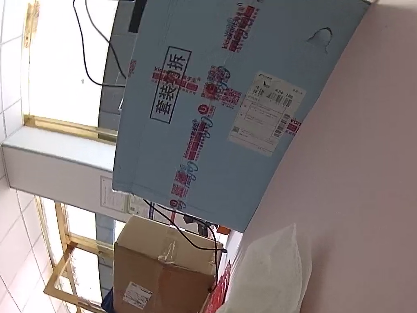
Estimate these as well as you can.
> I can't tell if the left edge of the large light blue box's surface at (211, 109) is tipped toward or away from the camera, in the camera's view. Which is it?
Away from the camera
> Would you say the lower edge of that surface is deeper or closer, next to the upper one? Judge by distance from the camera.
Deeper
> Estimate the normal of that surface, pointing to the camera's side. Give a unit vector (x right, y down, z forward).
(-0.24, 0.45, -0.86)
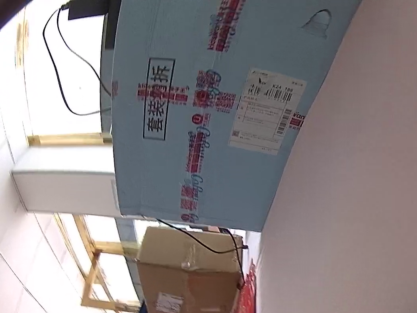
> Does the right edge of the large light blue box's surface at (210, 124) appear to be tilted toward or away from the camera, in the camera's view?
Toward the camera
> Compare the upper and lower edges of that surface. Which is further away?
The lower edge
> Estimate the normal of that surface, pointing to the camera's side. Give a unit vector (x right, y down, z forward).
(-0.17, 0.55, -0.82)
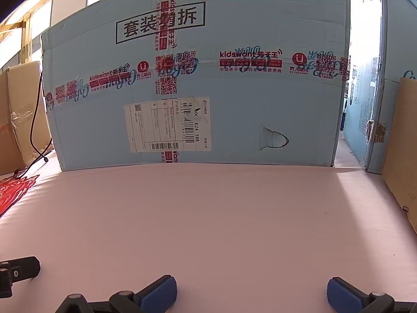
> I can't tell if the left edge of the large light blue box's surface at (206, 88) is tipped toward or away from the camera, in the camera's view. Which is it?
Away from the camera
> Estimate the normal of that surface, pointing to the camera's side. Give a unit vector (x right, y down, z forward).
(-0.22, 0.34, -0.91)
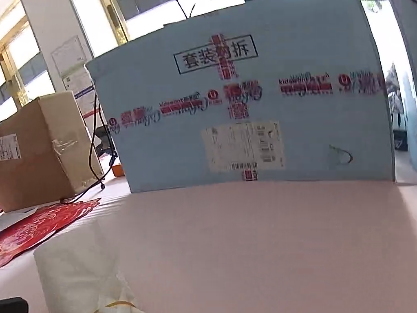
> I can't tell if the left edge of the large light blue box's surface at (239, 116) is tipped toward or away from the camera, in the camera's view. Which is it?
Away from the camera
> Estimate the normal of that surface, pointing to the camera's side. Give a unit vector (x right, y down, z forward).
(-0.37, 0.22, -0.90)
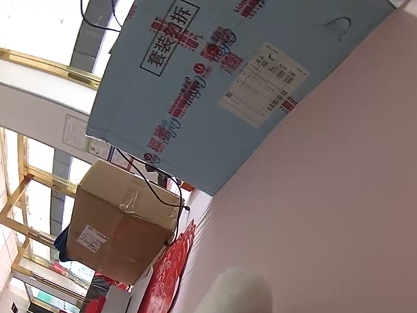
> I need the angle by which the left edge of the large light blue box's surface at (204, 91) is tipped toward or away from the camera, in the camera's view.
14 degrees away from the camera
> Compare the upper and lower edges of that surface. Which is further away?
The lower edge
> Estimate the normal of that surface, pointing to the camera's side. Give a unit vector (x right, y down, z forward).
(-0.21, 0.55, -0.81)
